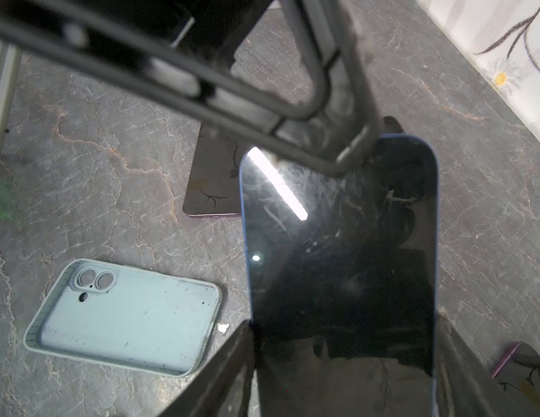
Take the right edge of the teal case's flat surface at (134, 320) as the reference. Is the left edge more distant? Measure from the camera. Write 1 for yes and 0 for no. 1
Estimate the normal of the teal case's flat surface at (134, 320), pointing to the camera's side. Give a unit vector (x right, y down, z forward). (-0.17, -0.42, -0.89)
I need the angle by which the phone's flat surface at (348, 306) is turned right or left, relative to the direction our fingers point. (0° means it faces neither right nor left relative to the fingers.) 2 deg left
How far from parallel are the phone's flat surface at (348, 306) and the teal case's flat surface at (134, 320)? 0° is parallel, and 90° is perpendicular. 34 deg
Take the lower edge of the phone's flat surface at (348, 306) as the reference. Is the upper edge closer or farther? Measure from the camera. Closer
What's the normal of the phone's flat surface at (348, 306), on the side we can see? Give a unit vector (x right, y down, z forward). (-0.30, 0.14, -0.94)
